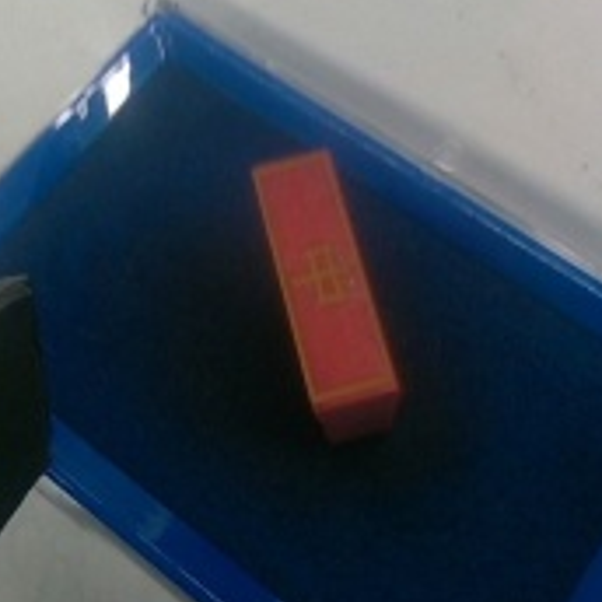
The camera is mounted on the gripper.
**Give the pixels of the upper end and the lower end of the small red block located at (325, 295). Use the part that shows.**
(287, 157) and (364, 436)

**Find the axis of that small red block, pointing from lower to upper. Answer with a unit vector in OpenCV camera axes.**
x=-0.24, y=-0.92, z=0.31

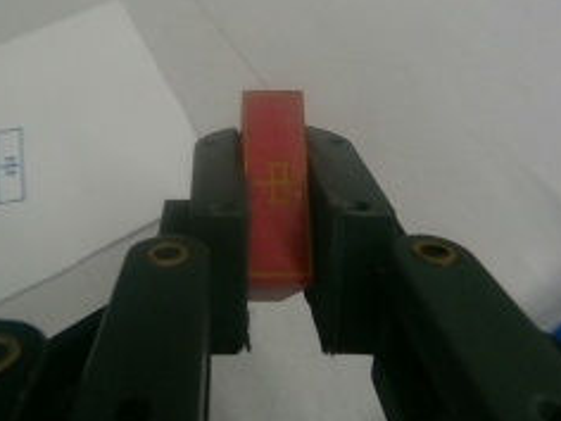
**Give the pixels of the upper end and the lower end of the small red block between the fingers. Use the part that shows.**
(270, 90) and (282, 298)

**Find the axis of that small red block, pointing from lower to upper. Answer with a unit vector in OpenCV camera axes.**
x=-0.05, y=-0.96, z=0.28

